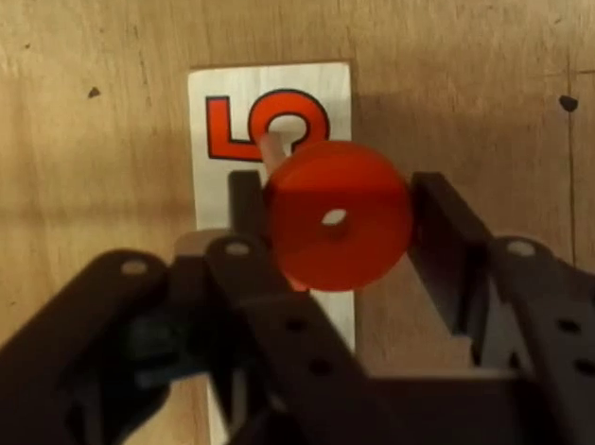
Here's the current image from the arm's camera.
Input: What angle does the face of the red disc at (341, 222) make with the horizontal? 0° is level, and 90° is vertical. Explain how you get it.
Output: Normal (right, down, forward): x=0.13, y=0.30, z=-0.95
Up: x=0.07, y=0.34, z=-0.94
Result: 4°
